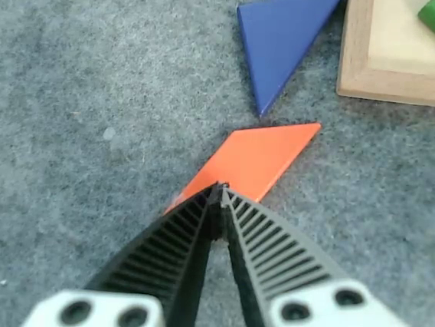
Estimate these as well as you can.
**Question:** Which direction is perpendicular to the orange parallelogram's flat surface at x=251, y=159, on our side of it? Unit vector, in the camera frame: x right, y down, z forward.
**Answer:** [-0.19, -0.12, -0.98]

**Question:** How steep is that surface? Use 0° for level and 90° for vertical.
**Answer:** 1°.

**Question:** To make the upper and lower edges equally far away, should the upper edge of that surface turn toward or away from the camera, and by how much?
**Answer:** Turn it toward the camera by 7°.

